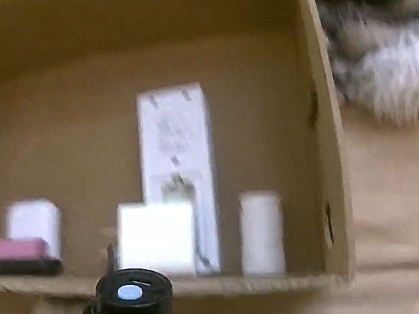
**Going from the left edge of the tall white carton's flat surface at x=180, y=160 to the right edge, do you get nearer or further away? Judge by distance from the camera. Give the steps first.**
Normal (right, down, forward): (-0.17, -0.27, -0.95)
Result: Nearer.

